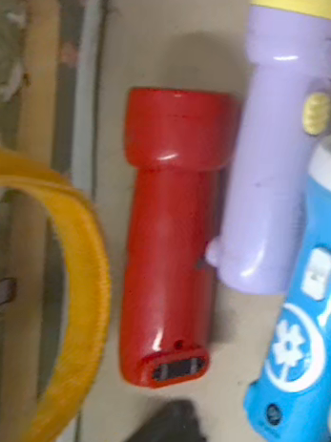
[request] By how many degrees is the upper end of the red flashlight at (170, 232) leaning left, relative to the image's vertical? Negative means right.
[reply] -4
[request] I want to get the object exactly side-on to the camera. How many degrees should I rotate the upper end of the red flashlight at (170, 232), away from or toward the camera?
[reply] turn it away from the camera by 14 degrees
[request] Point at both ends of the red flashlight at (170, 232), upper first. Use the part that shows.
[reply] (181, 90) and (159, 386)
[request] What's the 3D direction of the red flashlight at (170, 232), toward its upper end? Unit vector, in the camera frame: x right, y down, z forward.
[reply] x=0.03, y=-0.98, z=-0.21
